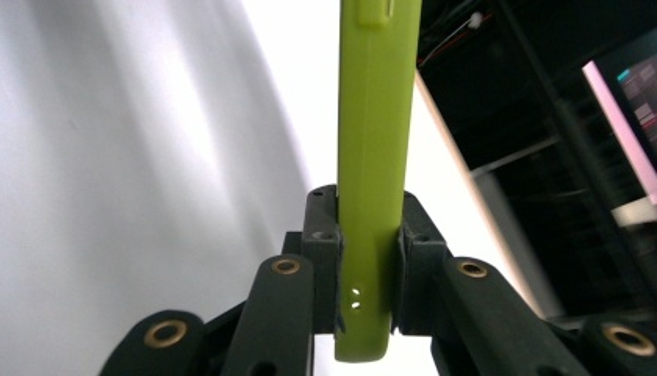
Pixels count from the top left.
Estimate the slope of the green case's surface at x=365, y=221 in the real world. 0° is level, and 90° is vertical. 61°
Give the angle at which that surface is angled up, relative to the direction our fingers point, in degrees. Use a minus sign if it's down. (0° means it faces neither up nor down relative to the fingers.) 2
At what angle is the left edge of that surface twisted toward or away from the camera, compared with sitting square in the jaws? 1° away
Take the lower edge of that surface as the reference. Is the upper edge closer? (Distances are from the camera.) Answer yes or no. yes
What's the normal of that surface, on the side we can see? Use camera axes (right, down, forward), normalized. x=-0.01, y=0.27, z=-0.96
